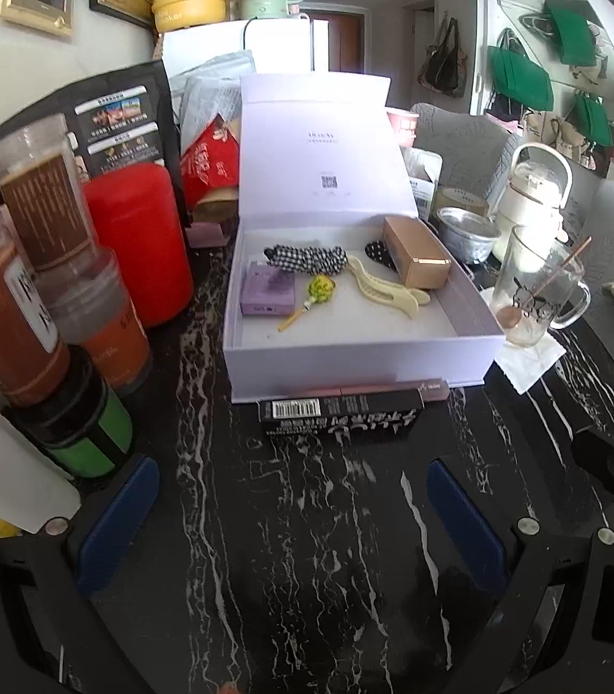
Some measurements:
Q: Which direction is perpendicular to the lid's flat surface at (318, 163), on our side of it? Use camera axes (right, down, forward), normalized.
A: [0.07, -0.15, -0.99]
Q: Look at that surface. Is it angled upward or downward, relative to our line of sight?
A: Up
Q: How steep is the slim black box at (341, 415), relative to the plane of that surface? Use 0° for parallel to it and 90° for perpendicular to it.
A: 3°
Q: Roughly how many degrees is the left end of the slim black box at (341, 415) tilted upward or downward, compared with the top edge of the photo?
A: 3° down
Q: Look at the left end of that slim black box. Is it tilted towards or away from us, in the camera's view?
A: Towards
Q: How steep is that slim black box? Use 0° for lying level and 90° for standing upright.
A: 4°
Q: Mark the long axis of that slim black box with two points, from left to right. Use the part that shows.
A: (258, 418) and (424, 410)
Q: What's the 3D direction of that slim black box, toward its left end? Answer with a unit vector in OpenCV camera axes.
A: [-0.99, 0.01, -0.12]
